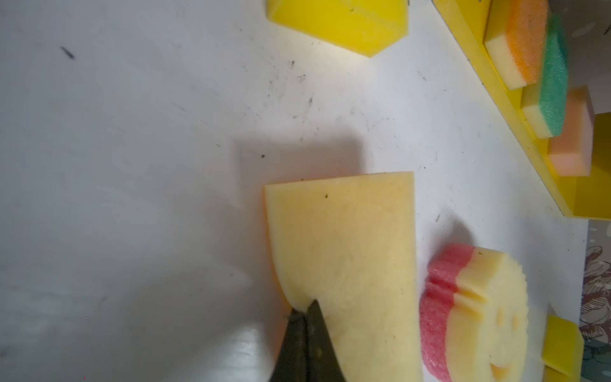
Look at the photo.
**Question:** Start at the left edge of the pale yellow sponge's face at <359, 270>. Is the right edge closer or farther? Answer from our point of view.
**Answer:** farther

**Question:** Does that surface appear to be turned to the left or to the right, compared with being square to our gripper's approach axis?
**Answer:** right

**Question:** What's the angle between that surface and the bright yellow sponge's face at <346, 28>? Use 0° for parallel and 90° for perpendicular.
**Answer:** 87 degrees

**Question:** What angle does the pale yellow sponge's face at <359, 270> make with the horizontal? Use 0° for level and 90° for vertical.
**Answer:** 8 degrees

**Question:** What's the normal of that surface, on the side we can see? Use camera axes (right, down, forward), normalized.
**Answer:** (0.39, 0.05, -0.92)

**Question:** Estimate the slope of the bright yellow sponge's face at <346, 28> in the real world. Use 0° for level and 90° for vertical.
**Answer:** 87 degrees

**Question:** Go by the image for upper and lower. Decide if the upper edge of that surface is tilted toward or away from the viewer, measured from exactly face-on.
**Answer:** toward

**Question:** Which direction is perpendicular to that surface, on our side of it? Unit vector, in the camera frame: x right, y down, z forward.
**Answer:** (0.05, 1.00, 0.01)

